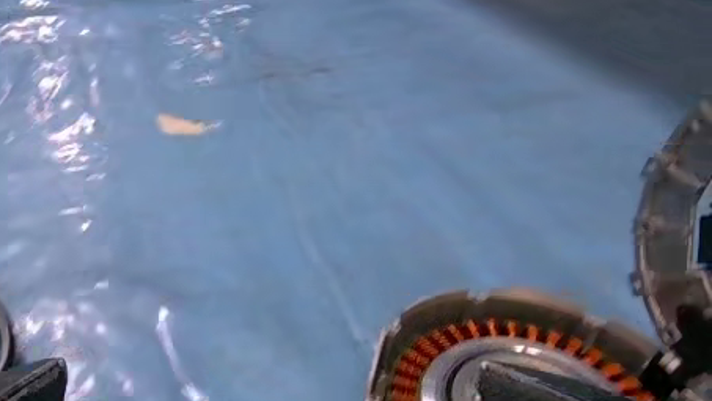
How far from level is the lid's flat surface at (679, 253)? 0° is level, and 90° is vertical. 72°
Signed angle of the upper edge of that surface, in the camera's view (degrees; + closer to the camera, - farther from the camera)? 5
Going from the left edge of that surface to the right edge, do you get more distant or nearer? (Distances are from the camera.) Nearer
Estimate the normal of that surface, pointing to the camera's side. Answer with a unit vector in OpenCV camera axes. x=-0.66, y=0.03, z=-0.75
